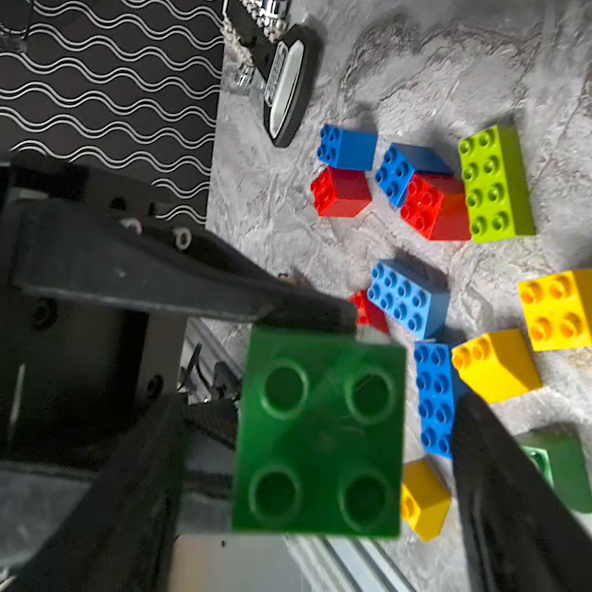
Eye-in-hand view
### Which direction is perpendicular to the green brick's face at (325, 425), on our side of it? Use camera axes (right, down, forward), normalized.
(-0.03, 0.06, -1.00)

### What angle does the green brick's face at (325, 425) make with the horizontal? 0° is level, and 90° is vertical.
59°.

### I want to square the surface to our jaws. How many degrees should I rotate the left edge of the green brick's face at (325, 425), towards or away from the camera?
Turn it 1° away from the camera.

